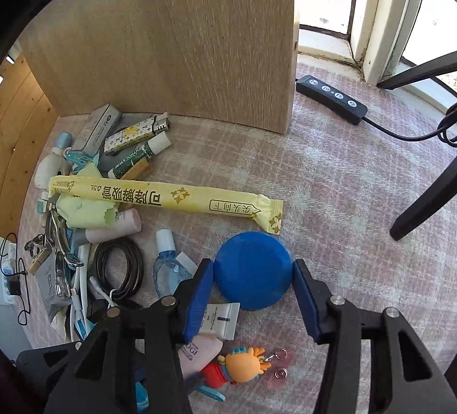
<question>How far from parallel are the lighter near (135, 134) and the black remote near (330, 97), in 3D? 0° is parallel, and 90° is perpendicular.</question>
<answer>57°</answer>
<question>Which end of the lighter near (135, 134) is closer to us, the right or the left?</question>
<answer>Right</answer>
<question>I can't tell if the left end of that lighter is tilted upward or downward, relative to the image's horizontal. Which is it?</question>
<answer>Down</answer>
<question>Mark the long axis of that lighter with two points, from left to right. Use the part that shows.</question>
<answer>(103, 150) and (169, 120)</answer>
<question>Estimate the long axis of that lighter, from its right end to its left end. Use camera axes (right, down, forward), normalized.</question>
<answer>(-0.97, 0.24, 0.09)</answer>
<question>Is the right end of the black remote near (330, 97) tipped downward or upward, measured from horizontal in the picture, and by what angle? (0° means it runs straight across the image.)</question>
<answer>29° down</answer>
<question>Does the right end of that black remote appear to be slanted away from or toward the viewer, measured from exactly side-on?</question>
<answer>Toward</answer>
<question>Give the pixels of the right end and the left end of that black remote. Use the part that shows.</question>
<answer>(363, 118) and (296, 80)</answer>
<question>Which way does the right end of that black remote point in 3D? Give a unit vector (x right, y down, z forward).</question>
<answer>(0.68, 0.63, -0.38)</answer>
